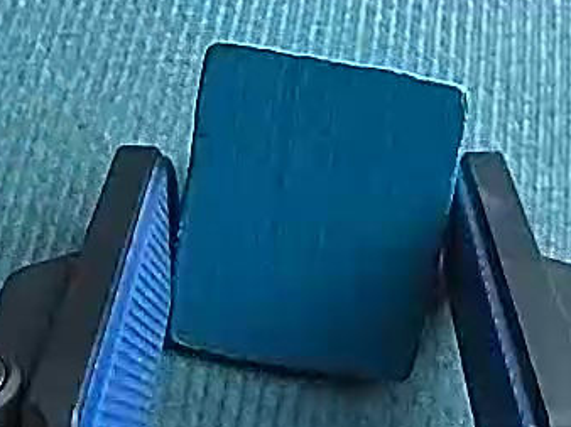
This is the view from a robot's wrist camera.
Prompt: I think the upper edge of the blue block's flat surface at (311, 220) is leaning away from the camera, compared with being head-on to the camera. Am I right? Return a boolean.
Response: false

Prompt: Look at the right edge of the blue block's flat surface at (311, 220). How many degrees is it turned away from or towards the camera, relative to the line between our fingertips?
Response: towards by 4°

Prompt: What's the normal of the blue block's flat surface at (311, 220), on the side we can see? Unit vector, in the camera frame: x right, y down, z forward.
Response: (-0.08, 0.35, -0.93)

